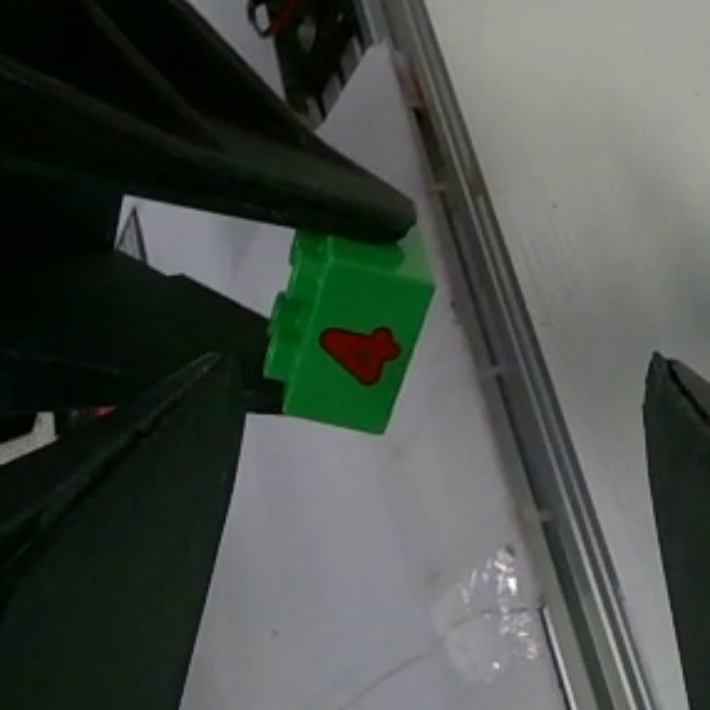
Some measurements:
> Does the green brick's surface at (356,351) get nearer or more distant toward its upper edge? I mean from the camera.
Nearer.
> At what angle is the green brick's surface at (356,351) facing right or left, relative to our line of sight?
Right by 2°.
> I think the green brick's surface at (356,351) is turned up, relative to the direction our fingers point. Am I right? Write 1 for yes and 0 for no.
1
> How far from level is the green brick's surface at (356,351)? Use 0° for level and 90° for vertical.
69°.
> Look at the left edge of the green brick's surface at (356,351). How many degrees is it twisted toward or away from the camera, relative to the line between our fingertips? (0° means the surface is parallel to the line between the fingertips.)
Toward by 9°.
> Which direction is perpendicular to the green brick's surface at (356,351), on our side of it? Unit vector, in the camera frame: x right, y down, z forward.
(0.03, 0.46, -0.89)
